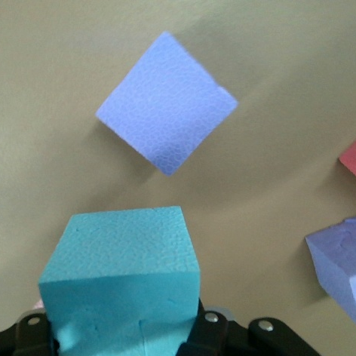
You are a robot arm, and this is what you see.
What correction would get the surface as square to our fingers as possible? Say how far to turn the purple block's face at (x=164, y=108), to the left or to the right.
0°

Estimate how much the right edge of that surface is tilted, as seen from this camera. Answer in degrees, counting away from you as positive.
3

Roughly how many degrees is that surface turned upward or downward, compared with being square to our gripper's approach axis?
Down by 14°

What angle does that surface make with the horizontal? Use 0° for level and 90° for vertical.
1°

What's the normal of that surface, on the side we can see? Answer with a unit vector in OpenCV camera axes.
x=0.10, y=0.34, z=-0.94

